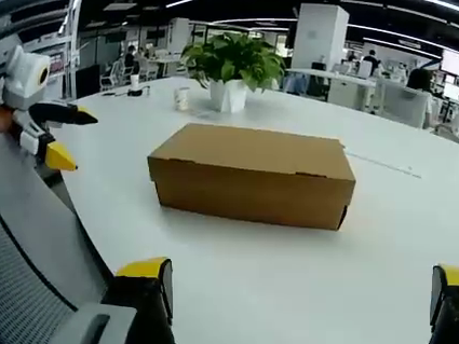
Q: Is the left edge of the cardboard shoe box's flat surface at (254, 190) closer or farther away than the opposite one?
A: Farther away.
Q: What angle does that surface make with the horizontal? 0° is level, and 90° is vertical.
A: 88 degrees.
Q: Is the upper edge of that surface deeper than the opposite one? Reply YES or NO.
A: NO
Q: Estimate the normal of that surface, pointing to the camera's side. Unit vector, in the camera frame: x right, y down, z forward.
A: x=-0.26, y=0.51, z=-0.82
